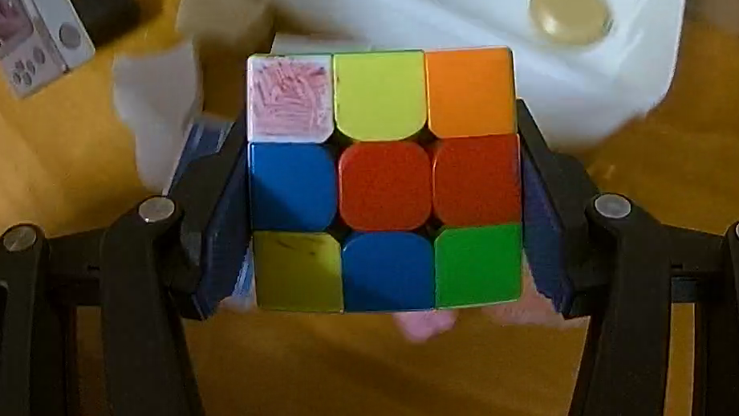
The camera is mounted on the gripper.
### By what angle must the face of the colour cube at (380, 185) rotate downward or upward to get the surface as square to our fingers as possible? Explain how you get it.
Normal (right, down, forward): (-0.05, 0.14, -0.99)
Fingers: (0.03, -0.65, 0.76)
Result: Turn it down by 33°

